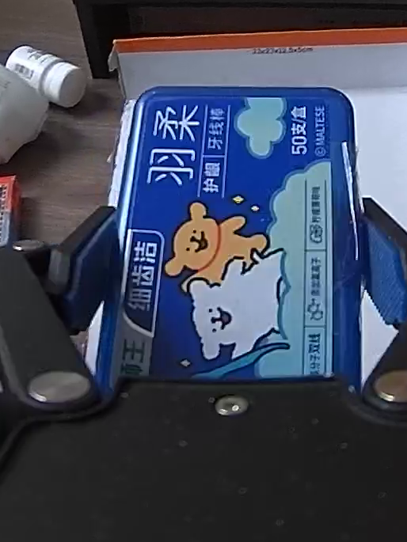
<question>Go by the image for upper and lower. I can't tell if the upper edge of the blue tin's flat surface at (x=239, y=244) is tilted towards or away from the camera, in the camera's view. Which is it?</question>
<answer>Away</answer>
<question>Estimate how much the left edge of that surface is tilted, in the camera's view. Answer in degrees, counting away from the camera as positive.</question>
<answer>3</answer>
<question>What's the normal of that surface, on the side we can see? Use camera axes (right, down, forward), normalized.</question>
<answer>(-0.10, -0.28, -0.95)</answer>
